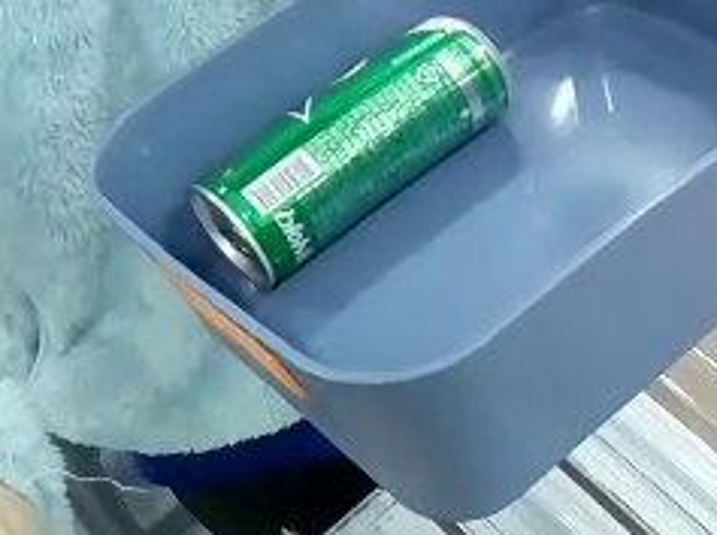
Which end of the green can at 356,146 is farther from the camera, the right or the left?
The right end.

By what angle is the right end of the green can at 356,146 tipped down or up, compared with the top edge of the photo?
37 deg up.

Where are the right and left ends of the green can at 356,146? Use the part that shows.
495,47 and 222,251

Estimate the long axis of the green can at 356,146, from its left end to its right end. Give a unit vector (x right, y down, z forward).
[0.73, -0.62, 0.29]

